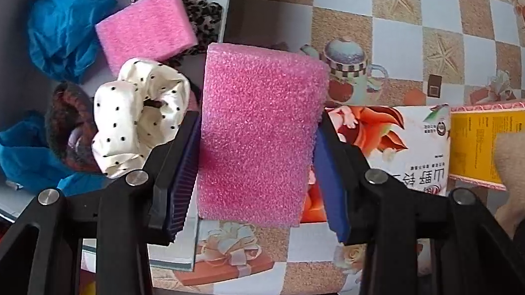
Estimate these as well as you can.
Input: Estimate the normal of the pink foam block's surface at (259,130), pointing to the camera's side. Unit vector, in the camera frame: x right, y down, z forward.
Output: x=0.04, y=0.37, z=-0.93
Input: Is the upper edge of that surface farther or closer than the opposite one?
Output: Closer
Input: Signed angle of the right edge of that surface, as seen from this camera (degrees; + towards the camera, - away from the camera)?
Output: -2
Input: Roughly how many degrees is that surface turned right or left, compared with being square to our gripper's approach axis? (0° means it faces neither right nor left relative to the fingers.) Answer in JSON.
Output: {"direction": "right", "degrees": 1}
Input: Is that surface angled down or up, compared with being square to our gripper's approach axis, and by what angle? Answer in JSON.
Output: {"direction": "up", "degrees": 13}
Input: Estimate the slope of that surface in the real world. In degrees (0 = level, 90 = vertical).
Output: 14°
